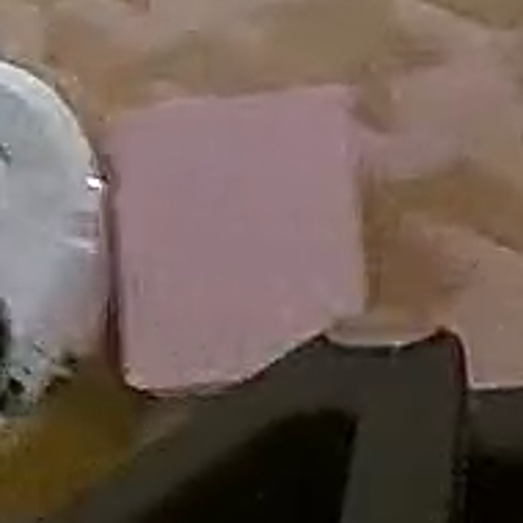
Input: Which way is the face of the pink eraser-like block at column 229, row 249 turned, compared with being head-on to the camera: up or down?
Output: up
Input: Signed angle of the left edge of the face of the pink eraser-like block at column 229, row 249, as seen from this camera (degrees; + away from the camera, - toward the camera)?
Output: 26
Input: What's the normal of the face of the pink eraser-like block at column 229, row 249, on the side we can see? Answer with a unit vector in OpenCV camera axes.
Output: (-0.42, -0.20, -0.89)
